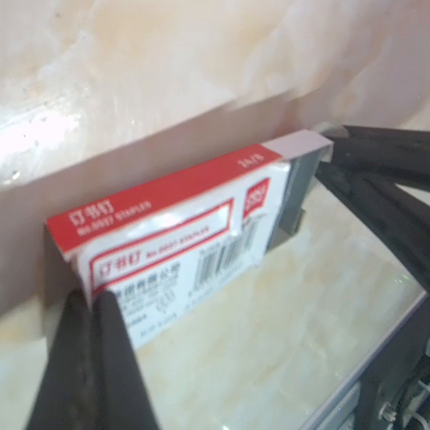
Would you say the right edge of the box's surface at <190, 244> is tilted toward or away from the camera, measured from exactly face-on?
Away
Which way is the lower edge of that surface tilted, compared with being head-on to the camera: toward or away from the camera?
Away
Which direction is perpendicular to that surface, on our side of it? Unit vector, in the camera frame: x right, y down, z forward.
[0.70, 0.50, -0.51]
